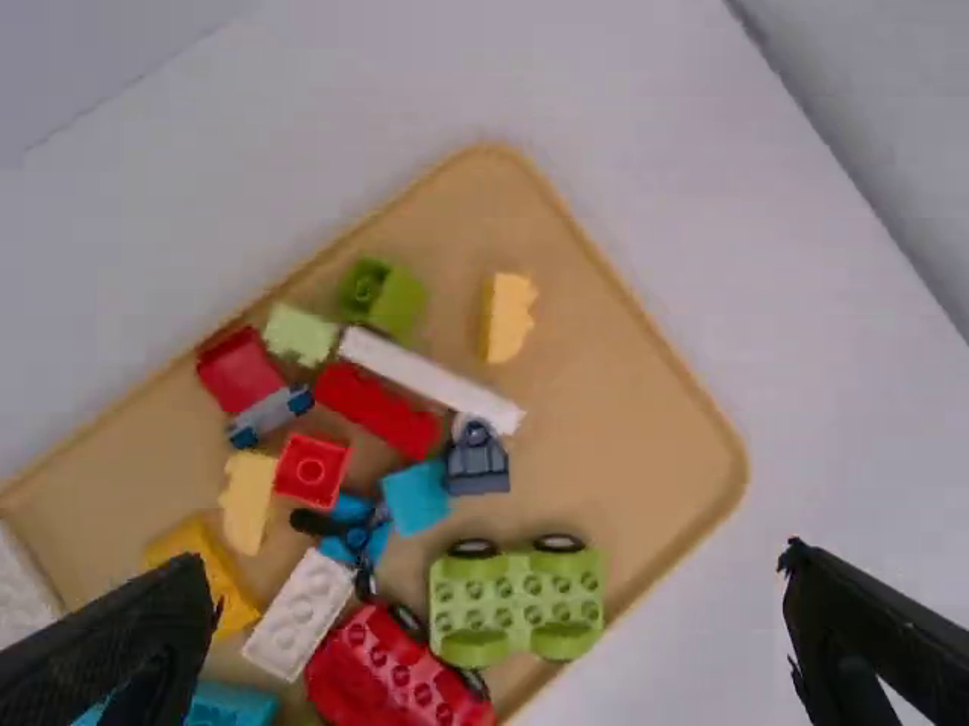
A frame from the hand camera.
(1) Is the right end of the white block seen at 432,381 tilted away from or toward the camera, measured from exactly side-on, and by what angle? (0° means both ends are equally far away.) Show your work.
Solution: Ends: right 520,423; left 342,338
Axis, left to right (right, down, forward): (0.90, 0.44, 0.07)
Result: Away by 1 degree.
